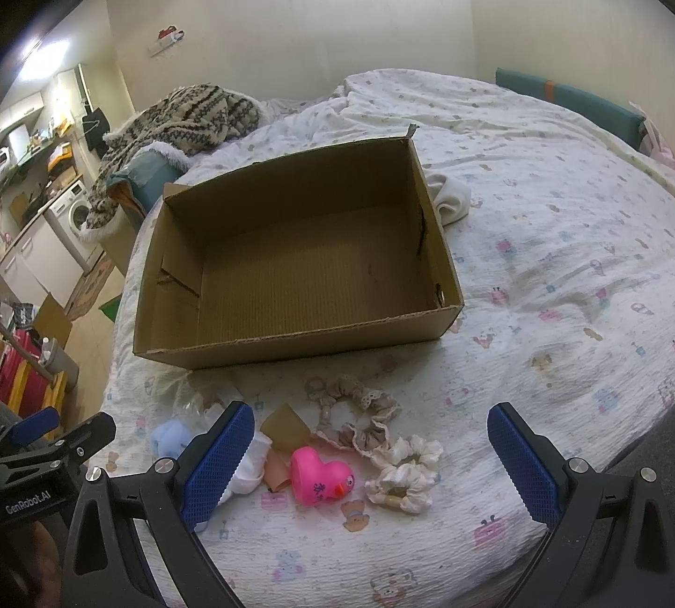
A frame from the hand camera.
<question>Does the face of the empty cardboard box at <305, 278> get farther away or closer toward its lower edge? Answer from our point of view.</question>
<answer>closer</answer>
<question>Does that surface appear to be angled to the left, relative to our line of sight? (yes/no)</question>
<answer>yes</answer>
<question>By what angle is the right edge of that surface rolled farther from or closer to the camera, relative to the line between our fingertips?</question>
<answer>4° closer</answer>
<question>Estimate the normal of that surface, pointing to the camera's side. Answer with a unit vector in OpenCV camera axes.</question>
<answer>(-0.18, -0.38, -0.91)</answer>
